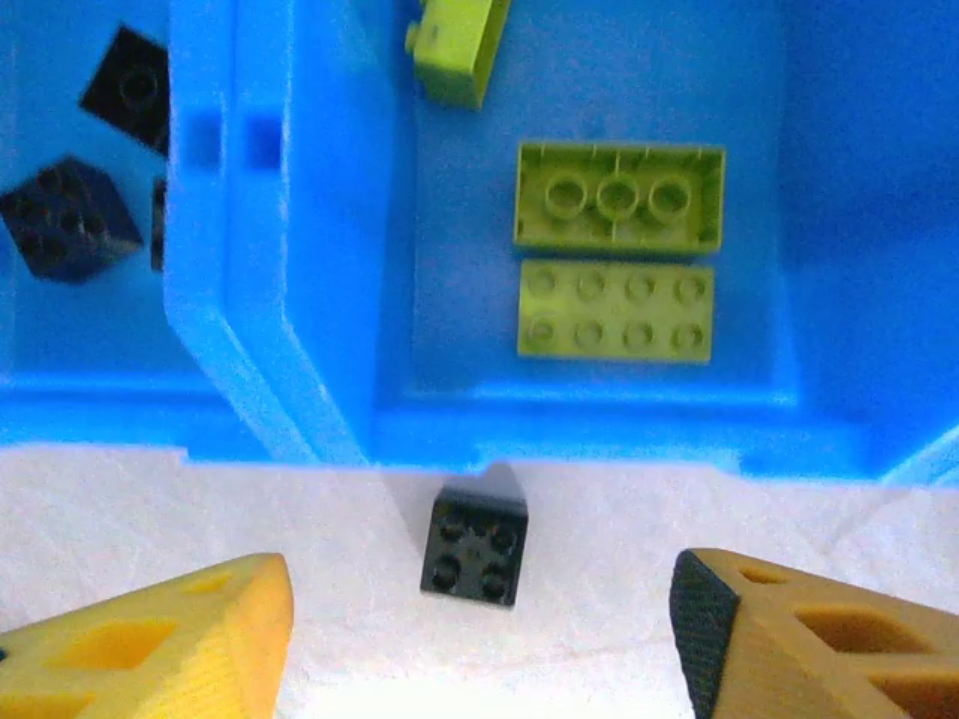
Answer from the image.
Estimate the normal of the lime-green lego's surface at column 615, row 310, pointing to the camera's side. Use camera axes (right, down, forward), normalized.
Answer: [-0.06, 0.01, -1.00]
